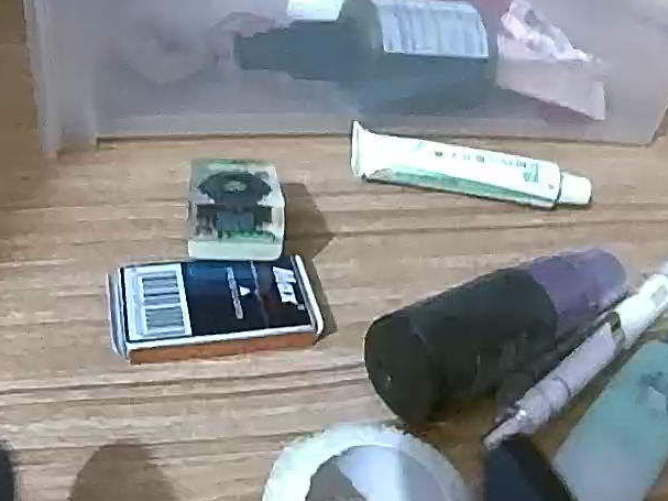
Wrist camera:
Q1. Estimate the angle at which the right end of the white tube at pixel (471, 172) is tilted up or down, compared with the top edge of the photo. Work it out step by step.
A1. Ends: right (593, 196); left (348, 152)
Result: 10° down

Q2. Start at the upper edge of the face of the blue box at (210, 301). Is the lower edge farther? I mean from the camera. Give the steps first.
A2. Normal (right, down, forward): (0.17, -0.70, -0.70)
Result: no

